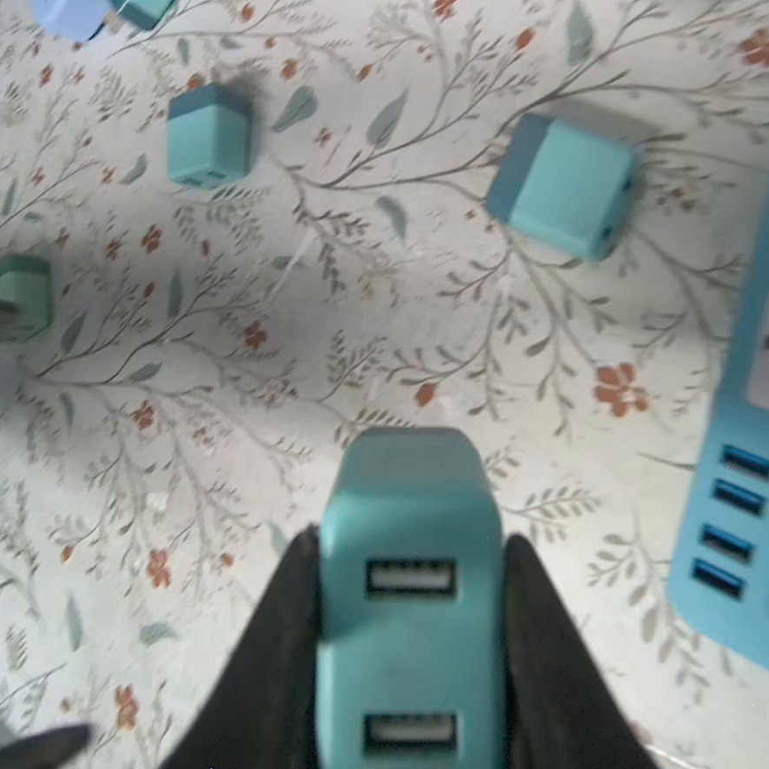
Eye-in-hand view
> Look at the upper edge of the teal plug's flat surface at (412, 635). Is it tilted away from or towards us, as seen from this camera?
Towards.
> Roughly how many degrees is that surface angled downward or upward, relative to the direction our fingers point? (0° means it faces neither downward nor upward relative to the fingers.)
34 degrees up.
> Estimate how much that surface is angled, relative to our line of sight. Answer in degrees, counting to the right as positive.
-1
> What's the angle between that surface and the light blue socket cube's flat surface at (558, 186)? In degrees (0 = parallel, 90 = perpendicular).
26 degrees.
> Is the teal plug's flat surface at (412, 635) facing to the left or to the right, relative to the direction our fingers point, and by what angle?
1 degree left.
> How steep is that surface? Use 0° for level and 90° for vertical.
29 degrees.
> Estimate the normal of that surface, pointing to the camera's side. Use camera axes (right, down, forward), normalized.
[-0.06, 0.12, -0.99]
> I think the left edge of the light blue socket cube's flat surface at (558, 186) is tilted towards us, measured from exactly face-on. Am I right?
No.
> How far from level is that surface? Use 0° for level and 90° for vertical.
3 degrees.
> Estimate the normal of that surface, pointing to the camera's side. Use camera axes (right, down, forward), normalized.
[-0.49, 0.04, -0.87]
